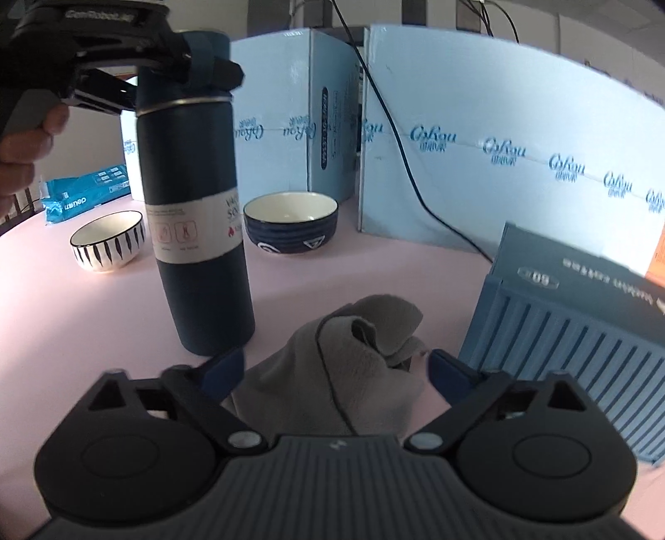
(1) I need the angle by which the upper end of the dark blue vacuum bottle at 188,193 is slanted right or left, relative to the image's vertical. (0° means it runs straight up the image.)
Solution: left by 7 deg
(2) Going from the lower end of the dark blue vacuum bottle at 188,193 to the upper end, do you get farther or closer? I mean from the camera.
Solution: closer
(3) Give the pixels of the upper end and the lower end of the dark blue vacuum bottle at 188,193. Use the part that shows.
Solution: 181,32 and 221,353
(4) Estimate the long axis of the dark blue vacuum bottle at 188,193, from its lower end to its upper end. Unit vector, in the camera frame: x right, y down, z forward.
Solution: x=0.05, y=-0.84, z=-0.53
